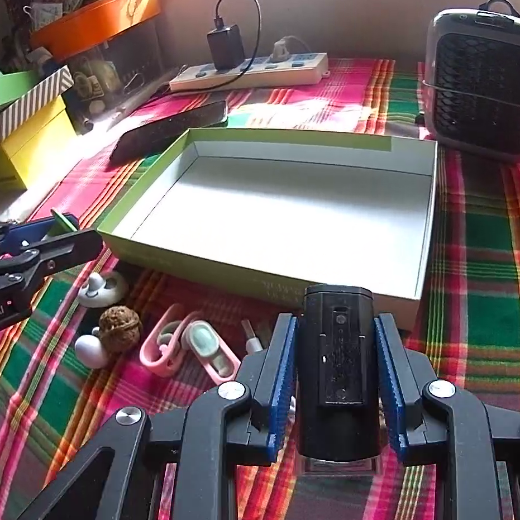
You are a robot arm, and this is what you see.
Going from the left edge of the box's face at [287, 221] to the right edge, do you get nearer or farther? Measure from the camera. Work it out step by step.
Normal (right, down, forward): (-0.25, -0.61, -0.75)
Result: nearer
